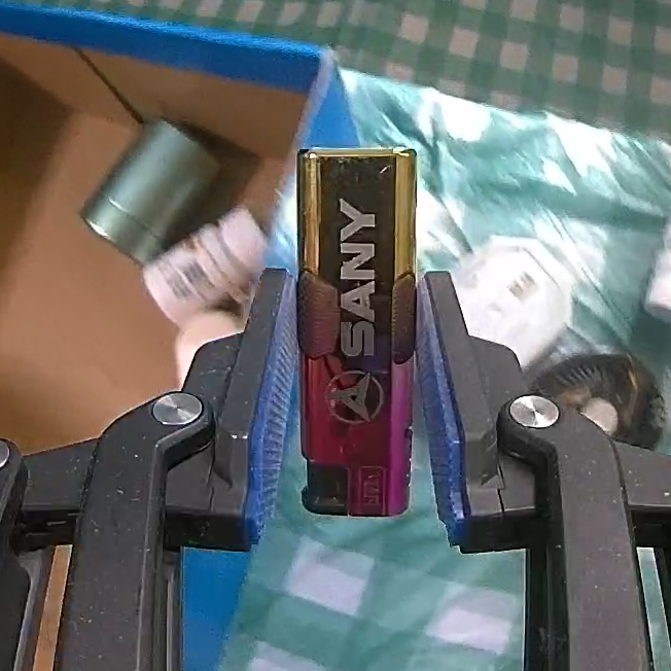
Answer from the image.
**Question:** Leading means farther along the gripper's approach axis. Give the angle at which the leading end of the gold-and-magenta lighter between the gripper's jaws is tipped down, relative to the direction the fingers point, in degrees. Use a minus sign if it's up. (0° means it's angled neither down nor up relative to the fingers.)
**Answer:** -74

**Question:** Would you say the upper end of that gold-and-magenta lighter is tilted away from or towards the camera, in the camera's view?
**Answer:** towards

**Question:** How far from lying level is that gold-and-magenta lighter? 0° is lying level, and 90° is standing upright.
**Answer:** 24 degrees

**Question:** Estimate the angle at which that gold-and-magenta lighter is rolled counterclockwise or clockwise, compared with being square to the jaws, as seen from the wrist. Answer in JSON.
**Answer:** {"direction": "clockwise", "degrees": 2}

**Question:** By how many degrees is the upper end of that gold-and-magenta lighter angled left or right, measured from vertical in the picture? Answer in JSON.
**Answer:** {"direction": "right", "degrees": 2}

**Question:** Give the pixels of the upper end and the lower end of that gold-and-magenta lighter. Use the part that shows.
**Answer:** 366,148 and 351,515

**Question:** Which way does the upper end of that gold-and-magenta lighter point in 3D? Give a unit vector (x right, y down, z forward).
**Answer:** (0.03, -0.95, -0.30)

